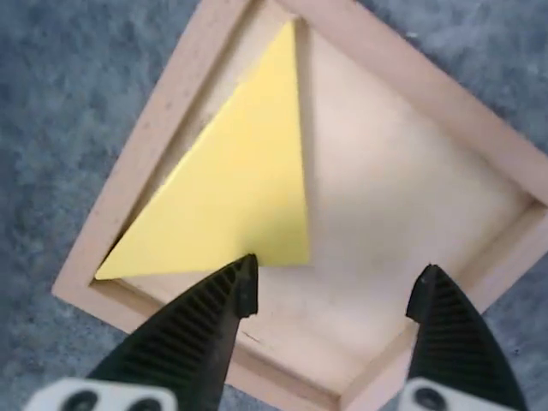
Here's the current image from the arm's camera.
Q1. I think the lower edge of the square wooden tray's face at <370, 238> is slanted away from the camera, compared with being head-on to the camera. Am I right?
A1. Yes

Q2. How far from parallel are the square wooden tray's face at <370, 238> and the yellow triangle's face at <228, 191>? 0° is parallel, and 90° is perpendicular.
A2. 1°

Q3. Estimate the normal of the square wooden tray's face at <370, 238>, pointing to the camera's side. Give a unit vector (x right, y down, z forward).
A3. [-0.02, 0.37, -0.93]

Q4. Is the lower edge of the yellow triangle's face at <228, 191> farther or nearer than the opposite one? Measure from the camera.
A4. Farther

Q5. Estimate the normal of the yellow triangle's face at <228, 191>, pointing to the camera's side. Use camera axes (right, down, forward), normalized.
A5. [-0.03, 0.35, -0.93]

